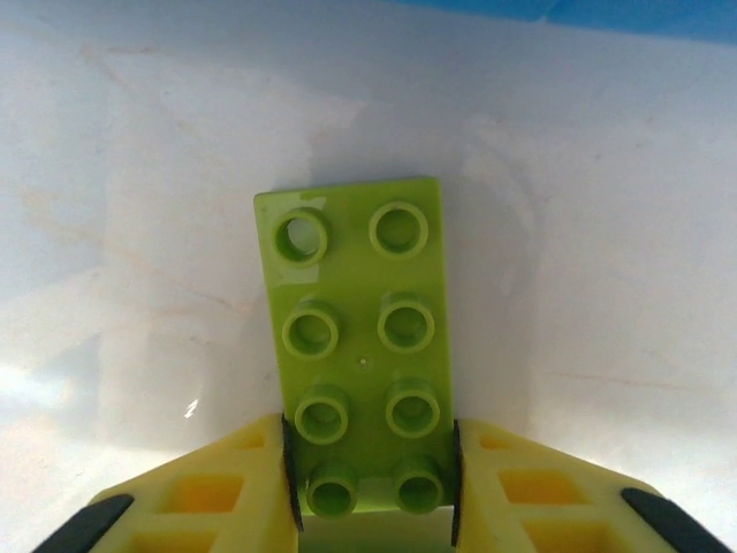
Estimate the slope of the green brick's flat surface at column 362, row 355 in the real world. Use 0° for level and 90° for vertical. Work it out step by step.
Normal (right, down, forward): (-0.05, 0.22, -0.97)
Up: (-0.03, 0.23, -0.97)
Result: 1 deg
